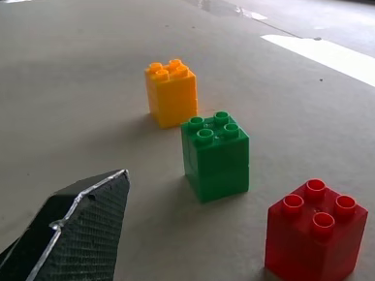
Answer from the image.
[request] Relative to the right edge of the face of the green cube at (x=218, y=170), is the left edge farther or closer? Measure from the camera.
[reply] closer
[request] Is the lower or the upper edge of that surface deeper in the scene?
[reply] lower
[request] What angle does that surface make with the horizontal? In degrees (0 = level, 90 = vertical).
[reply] 84°
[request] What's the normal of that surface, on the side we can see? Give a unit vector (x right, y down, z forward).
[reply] x=0.18, y=0.43, z=-0.89
